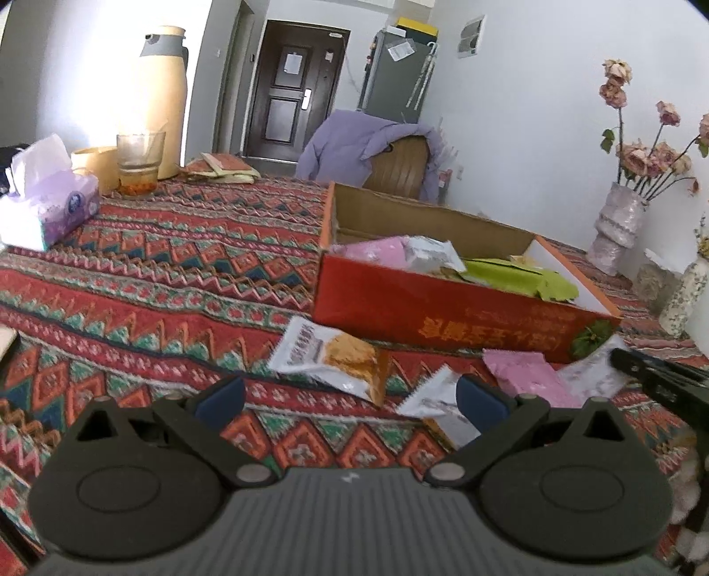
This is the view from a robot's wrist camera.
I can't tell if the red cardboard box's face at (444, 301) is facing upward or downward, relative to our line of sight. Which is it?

Downward

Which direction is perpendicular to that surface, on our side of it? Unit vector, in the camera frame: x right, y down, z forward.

x=0.02, y=0.56, z=-0.83

